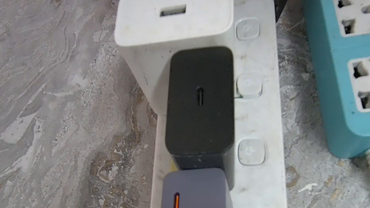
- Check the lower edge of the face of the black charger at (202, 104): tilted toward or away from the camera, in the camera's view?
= Toward the camera.
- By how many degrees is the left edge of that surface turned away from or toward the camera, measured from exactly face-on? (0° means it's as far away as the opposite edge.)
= Away from the camera by 7 degrees.
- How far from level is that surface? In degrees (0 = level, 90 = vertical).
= 5 degrees.
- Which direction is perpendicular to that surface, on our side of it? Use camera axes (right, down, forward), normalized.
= [-0.16, -0.58, -0.80]
